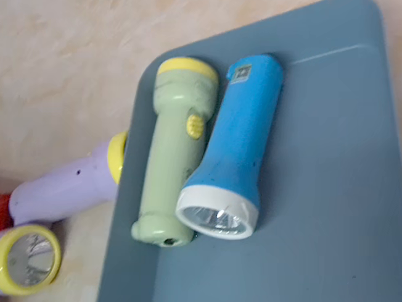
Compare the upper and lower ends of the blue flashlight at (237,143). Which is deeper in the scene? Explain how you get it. Ends: upper (262,53); lower (211,236)
Axis, lower to upper (right, down, forward): x=0.29, y=-0.84, z=0.45
Result: Upper.
